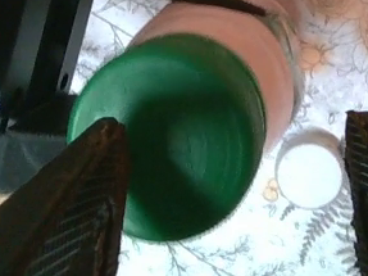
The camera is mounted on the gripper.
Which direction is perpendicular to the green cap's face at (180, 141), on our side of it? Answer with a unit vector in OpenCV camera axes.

[-0.15, 0.26, -0.95]

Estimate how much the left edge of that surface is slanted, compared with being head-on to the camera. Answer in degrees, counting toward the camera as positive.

-9

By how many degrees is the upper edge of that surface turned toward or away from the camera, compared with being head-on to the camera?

Toward by 16°

